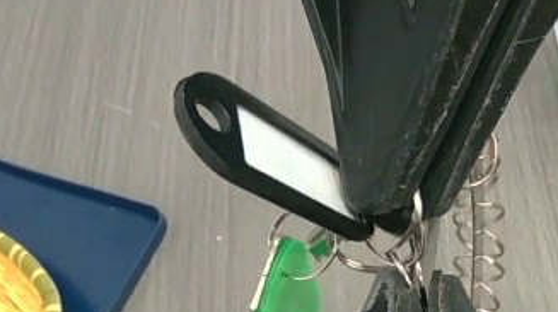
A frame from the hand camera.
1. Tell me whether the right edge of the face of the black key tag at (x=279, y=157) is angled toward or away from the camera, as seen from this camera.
away
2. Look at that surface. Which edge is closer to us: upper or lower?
lower
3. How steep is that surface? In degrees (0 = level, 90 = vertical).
61 degrees
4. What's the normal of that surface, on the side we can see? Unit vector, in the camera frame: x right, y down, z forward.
(0.75, -0.33, -0.57)
